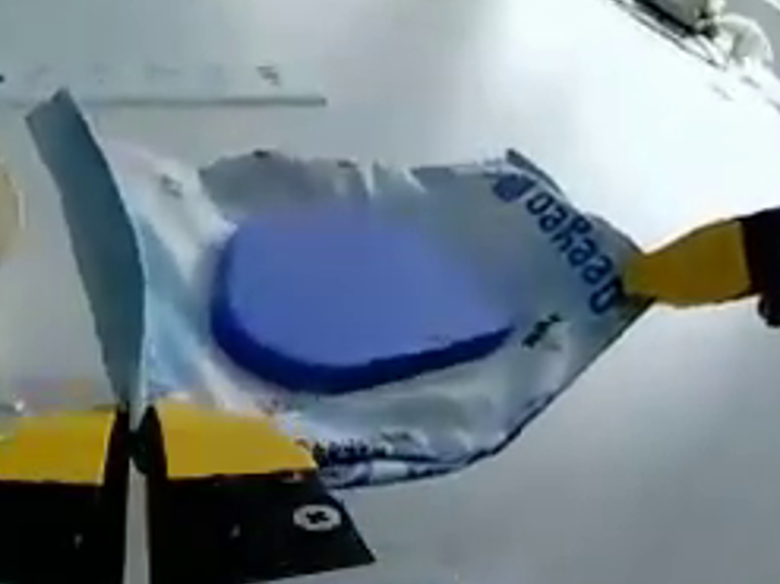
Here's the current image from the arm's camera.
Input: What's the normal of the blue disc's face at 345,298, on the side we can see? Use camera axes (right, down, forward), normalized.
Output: (0.41, -0.65, -0.64)
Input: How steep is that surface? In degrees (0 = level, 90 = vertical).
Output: 1 degree.
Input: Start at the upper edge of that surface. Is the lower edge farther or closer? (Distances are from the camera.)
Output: Closer.
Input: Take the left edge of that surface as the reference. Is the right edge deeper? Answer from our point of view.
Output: Yep.
